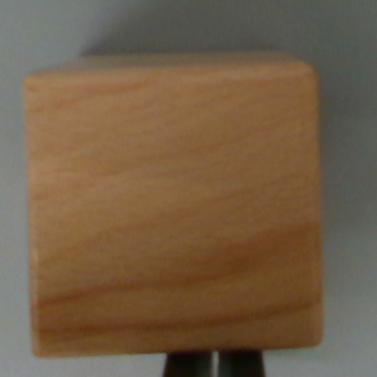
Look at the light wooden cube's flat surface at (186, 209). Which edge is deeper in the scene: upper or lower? lower
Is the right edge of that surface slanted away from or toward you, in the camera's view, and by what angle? toward by 2°
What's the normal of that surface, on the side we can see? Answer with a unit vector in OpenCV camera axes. x=-0.03, y=0.19, z=-0.98
